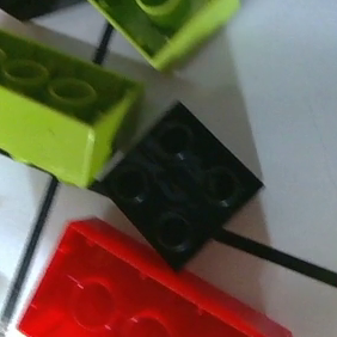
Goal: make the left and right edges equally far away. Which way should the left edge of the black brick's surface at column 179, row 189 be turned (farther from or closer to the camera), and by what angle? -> turn it 6° closer to the camera
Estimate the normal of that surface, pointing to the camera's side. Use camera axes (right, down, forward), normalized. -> [-0.13, -0.02, -0.99]
